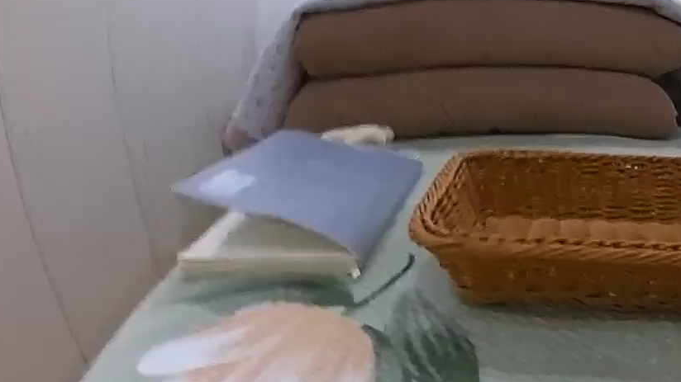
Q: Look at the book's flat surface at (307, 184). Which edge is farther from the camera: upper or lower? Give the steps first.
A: Normal (right, down, forward): [0.14, -0.92, -0.36]
Result: upper
